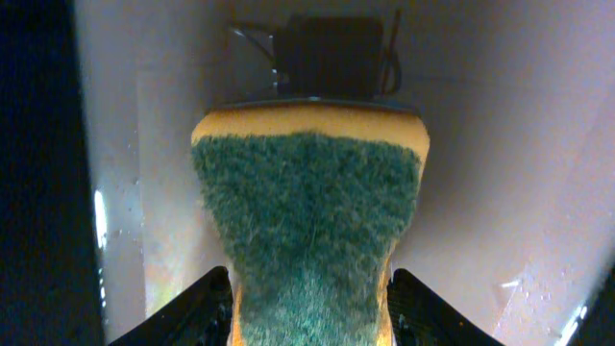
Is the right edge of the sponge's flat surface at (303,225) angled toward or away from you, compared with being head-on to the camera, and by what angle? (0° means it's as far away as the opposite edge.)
3 deg toward

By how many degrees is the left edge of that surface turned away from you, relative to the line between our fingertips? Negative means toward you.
1

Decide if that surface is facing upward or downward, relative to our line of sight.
down

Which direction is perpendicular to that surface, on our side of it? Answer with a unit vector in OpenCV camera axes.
(-0.03, 0.27, -0.96)

